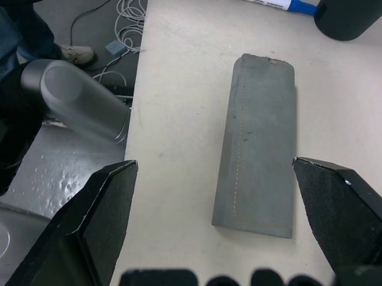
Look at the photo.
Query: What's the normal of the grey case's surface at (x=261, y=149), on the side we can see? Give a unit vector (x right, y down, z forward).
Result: (0.10, -0.32, -0.94)
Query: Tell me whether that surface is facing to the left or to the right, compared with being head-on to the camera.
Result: Right.
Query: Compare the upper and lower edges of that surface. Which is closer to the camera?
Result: Lower.
